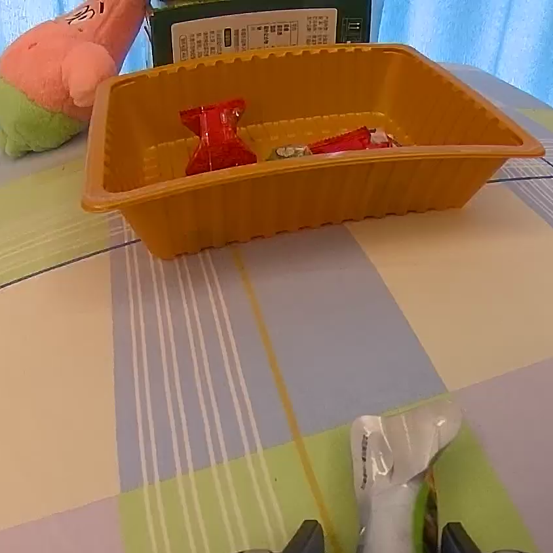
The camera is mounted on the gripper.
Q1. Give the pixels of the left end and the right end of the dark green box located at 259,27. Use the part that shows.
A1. 148,40 and 370,28

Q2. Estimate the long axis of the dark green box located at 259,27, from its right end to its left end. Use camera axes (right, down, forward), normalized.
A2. [-0.96, 0.18, -0.23]

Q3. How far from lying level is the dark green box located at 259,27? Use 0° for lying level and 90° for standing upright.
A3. 3°.

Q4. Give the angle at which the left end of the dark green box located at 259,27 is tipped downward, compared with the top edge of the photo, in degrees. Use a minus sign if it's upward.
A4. 3

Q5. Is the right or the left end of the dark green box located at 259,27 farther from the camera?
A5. The right end.

